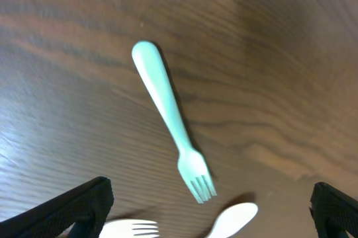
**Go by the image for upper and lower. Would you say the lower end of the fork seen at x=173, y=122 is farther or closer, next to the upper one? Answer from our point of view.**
farther

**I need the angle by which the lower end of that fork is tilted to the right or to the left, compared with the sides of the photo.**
23° right

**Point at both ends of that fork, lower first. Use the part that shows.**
x=206, y=200 and x=140, y=41

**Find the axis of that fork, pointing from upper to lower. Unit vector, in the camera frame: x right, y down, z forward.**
[0.36, 0.90, 0.26]

